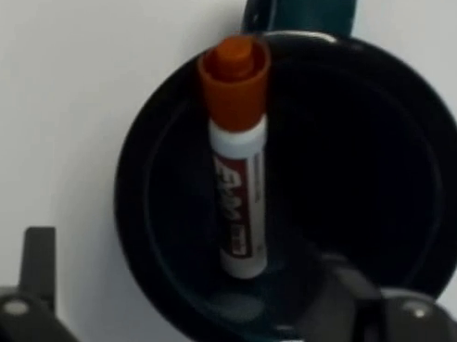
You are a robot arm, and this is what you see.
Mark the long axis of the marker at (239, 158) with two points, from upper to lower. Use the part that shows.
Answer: (233, 35) and (244, 278)
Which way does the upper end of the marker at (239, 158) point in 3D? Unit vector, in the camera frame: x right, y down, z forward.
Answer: x=-0.04, y=-0.66, z=-0.75
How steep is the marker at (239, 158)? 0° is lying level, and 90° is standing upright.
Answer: 44 degrees.
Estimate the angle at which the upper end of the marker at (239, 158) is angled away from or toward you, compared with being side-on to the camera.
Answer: 50 degrees toward.
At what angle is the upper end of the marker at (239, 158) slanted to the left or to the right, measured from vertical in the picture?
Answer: 2 degrees left.
